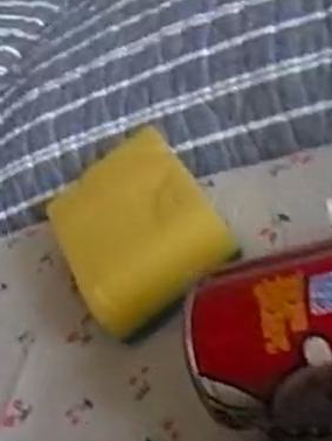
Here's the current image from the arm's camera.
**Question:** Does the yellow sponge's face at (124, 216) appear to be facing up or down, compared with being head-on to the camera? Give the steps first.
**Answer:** Normal (right, down, forward): [-0.48, -0.67, -0.56]
Result: Up.

